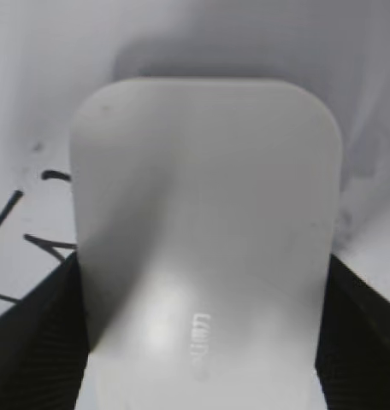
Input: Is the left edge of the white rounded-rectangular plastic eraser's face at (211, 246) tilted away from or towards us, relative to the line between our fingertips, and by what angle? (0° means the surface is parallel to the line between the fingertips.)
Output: away by 5 deg
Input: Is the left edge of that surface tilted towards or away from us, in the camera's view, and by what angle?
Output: away by 3 deg
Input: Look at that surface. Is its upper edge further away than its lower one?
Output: no
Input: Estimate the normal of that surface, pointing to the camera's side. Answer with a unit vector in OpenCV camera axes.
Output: (-0.08, 0.29, -0.95)
